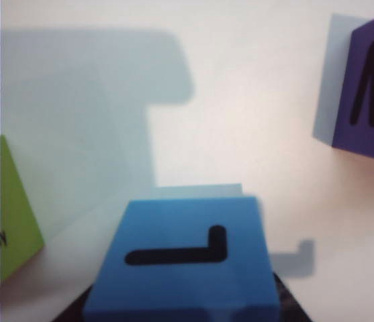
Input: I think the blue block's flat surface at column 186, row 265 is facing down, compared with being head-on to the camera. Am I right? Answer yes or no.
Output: No
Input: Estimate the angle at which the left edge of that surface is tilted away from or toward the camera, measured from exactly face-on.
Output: 6 degrees away from the camera
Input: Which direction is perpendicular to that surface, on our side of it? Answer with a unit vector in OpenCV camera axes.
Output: [-0.06, -0.91, -0.41]
